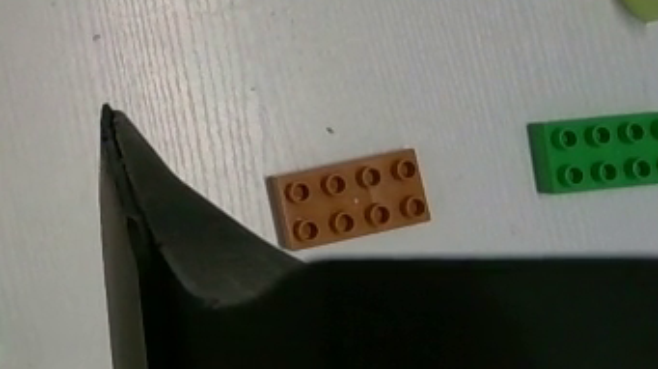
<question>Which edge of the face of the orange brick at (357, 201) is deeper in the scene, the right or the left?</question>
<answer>Right</answer>
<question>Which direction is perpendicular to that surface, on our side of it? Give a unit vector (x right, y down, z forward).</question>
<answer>x=0.38, y=0.02, z=-0.93</answer>
